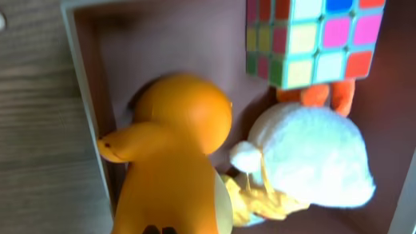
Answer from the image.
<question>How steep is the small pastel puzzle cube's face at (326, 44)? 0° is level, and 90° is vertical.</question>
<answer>2°</answer>
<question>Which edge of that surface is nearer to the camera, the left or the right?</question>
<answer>the left edge</answer>
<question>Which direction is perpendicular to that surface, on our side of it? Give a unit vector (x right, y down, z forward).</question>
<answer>[0.21, 0.31, -0.93]</answer>
